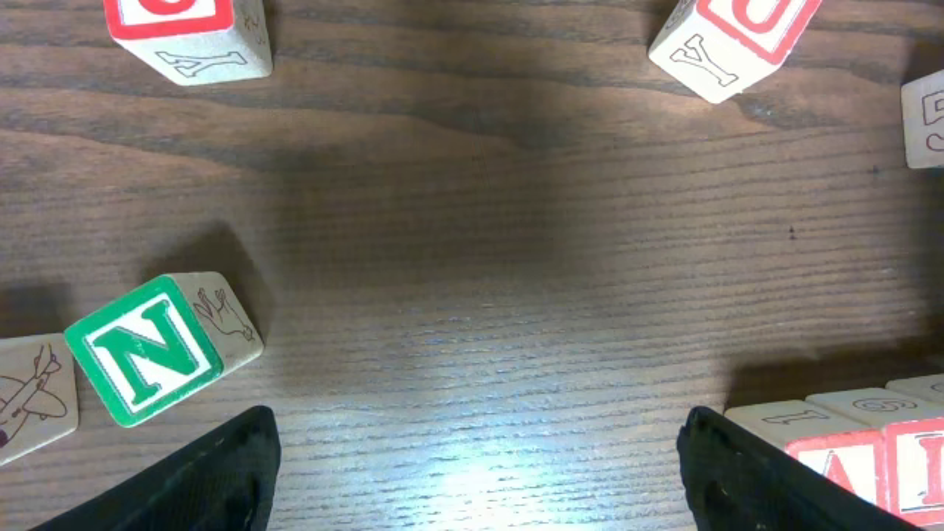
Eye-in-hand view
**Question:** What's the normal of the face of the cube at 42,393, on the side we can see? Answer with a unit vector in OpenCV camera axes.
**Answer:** [0.99, -0.10, 0.09]

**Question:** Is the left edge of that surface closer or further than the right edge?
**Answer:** Closer

